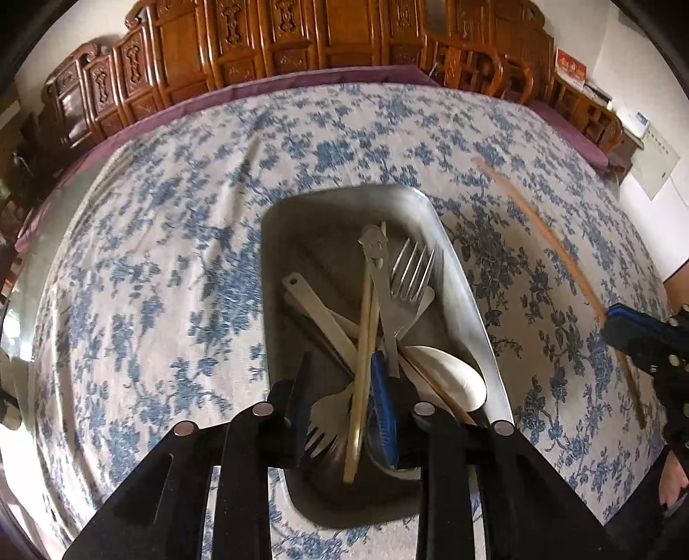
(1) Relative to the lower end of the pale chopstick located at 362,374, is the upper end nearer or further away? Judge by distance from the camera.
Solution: Further away.
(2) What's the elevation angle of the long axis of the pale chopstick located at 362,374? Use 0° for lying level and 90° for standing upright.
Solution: 7 degrees.
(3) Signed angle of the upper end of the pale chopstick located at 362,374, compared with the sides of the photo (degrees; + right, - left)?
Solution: 6
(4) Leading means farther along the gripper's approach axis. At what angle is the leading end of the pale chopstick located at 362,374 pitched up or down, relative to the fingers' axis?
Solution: 40 degrees up.
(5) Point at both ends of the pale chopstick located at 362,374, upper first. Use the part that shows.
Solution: 373,263 and 348,483
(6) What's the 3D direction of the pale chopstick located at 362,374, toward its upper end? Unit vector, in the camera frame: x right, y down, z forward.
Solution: [0.13, -0.79, 0.60]
